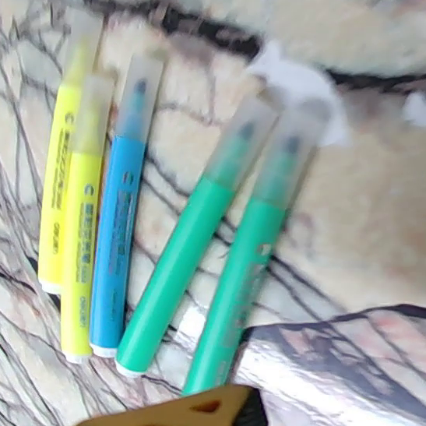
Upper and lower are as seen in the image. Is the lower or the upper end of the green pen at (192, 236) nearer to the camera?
Upper.

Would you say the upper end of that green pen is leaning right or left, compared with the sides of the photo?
Right.

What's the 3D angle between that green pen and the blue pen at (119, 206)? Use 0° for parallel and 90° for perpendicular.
22 deg.

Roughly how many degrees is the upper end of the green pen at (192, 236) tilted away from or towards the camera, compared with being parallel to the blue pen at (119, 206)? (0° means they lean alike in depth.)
Towards by 11 deg.

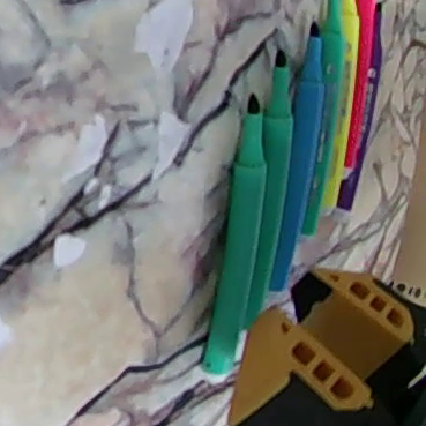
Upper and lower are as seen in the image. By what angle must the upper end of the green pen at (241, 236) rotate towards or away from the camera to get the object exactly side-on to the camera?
Turn it away from the camera by 25 deg.

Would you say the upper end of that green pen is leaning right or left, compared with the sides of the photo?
Right.

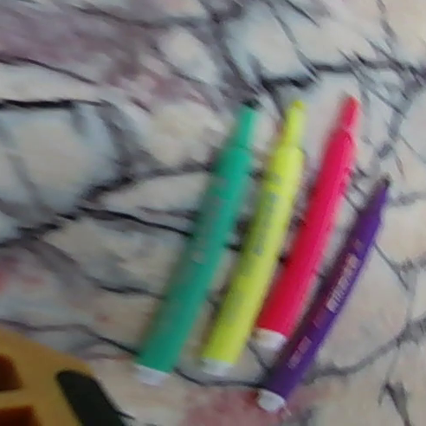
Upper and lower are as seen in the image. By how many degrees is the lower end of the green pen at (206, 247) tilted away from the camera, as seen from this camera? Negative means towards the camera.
-13

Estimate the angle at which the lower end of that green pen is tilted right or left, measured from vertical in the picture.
Left by 22 deg.

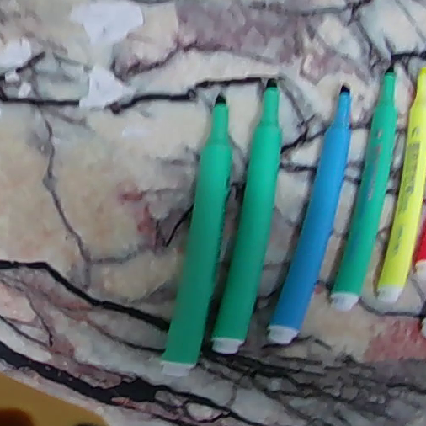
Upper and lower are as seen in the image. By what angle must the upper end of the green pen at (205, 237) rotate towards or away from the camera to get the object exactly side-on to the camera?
Turn it towards the camera by 12 deg.

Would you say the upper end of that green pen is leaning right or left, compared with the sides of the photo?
Right.

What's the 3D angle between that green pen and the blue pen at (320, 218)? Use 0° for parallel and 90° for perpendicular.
12 deg.

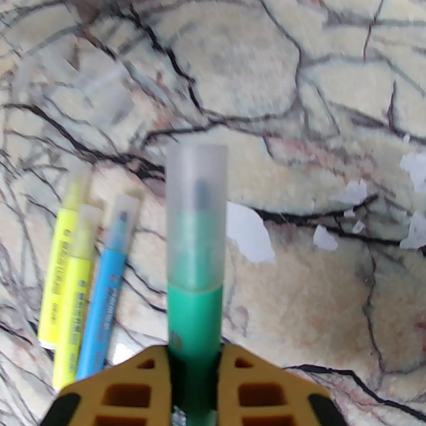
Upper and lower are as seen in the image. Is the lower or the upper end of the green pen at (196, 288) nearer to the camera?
Upper.

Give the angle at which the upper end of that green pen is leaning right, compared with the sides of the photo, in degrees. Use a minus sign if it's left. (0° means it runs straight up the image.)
1

